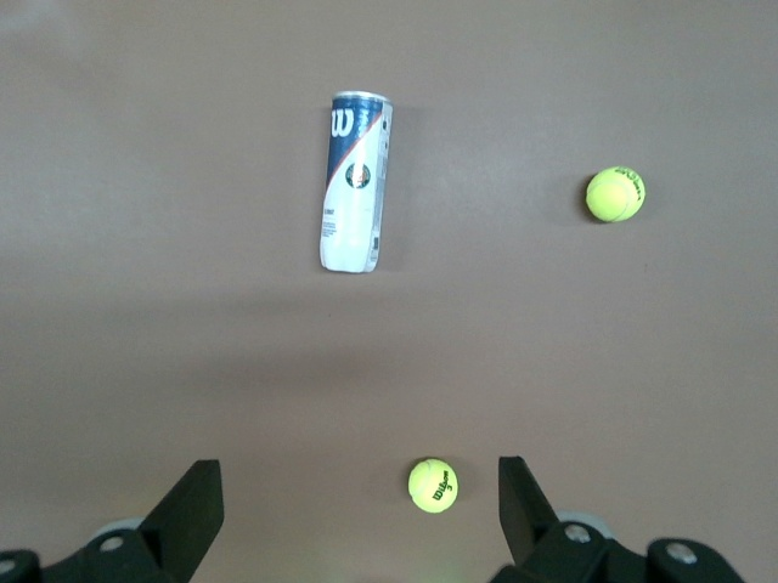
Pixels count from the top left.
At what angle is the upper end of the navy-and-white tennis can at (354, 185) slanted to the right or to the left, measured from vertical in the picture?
to the right by 5 deg

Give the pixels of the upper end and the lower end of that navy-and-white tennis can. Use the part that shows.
(363, 91) and (347, 272)

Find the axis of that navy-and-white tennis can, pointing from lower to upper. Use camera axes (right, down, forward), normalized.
(0.10, -0.98, -0.16)

